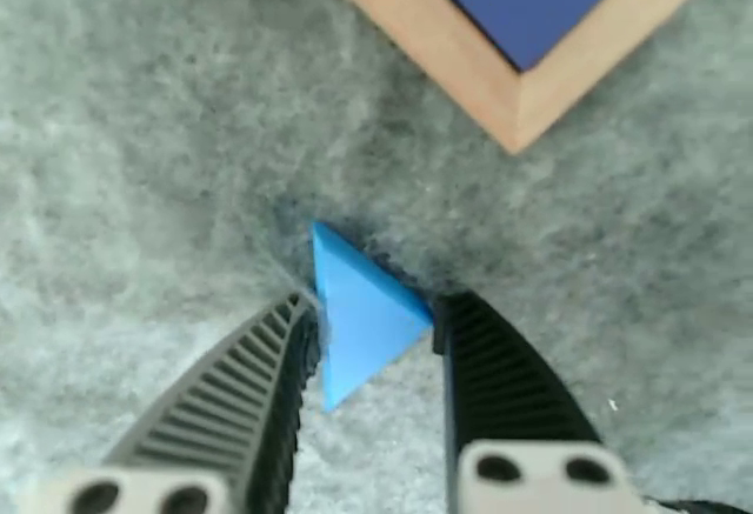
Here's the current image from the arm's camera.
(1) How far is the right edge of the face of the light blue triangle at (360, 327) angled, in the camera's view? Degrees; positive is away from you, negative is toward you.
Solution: 6
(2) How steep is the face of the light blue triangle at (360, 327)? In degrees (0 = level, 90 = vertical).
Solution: 2°
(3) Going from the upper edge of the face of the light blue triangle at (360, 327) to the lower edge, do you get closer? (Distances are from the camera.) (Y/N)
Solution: N
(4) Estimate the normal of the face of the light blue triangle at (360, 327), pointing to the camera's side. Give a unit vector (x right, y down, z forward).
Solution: (0.10, 0.53, -0.84)
